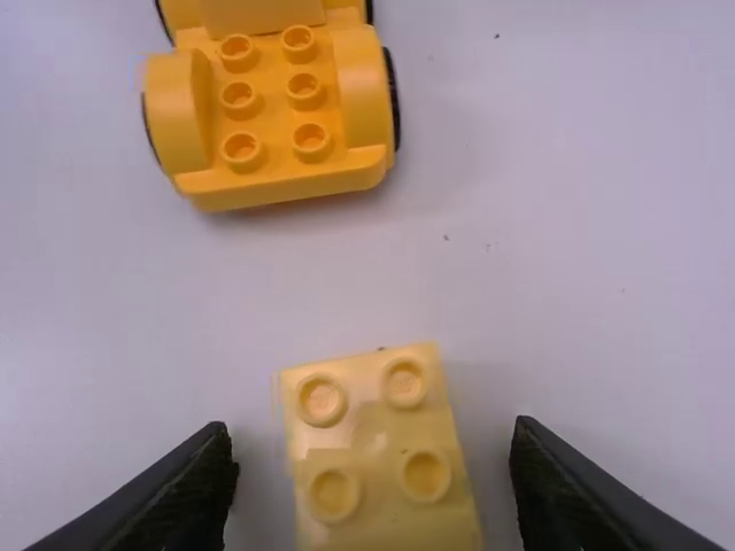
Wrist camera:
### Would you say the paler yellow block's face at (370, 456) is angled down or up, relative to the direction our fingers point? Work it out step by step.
Normal (right, down, forward): (0.01, -0.35, -0.94)
Fingers: (0.01, -0.43, 0.90)
Result: up

